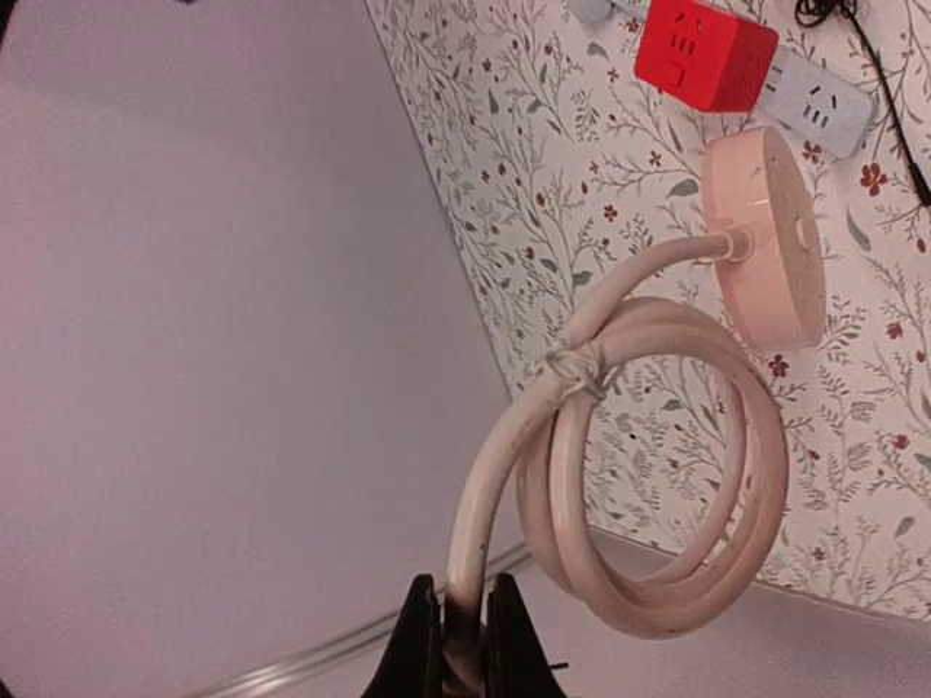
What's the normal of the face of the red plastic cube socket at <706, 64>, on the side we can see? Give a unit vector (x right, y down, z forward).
x=-0.84, y=0.35, z=-0.42
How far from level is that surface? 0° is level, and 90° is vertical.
1°.
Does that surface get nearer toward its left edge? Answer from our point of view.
Nope.
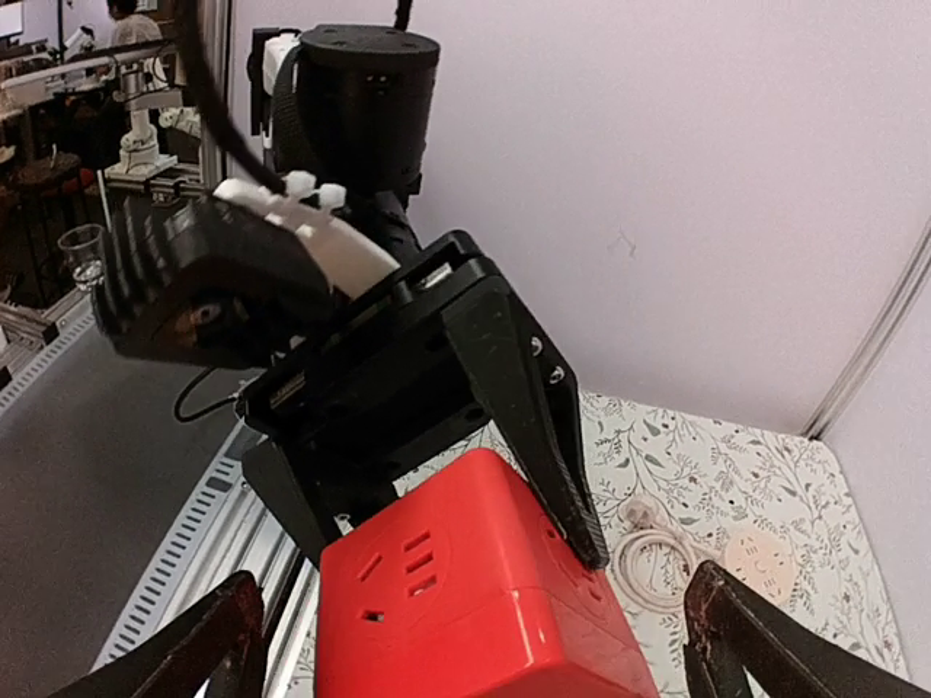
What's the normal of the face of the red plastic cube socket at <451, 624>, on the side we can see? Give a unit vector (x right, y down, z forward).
x=-0.61, y=-0.67, z=-0.43
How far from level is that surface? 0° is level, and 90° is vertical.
47°.
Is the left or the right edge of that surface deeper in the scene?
Left.
